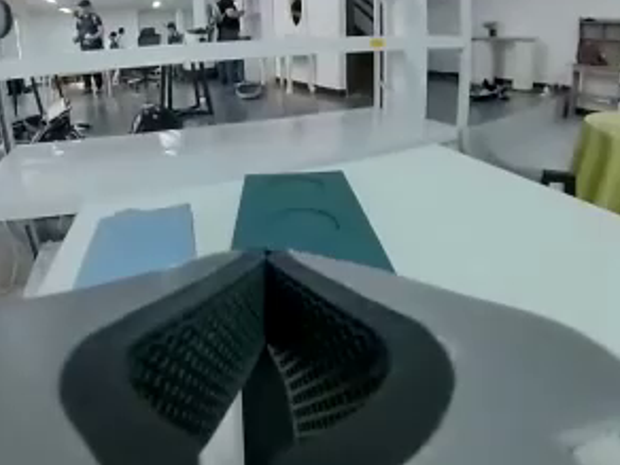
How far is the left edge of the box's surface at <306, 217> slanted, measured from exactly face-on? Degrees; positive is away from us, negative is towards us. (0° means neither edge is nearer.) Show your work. Normal (right, down, forward): x=0.04, y=-0.83, z=-0.56
Result: -4
